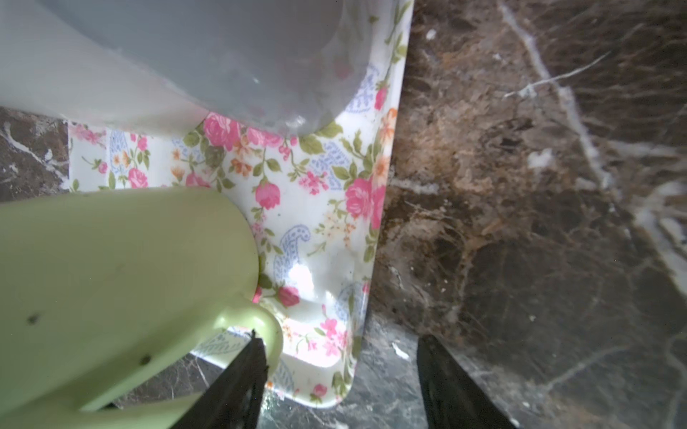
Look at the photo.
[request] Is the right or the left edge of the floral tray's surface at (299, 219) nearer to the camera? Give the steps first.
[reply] Normal (right, down, forward): [-0.30, 0.11, -0.95]
Result: Right.
